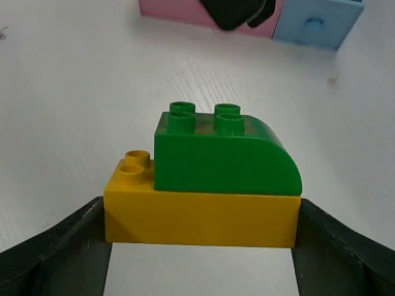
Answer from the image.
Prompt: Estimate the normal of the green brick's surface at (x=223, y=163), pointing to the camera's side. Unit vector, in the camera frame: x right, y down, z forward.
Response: (0.02, 0.29, -0.96)

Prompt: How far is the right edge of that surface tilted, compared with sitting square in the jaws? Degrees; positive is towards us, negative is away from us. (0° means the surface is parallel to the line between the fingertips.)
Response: -2

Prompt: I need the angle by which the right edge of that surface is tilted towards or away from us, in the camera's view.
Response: 5 degrees away from us

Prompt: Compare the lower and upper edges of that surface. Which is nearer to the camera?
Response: the upper edge

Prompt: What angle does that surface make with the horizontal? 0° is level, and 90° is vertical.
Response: 38 degrees

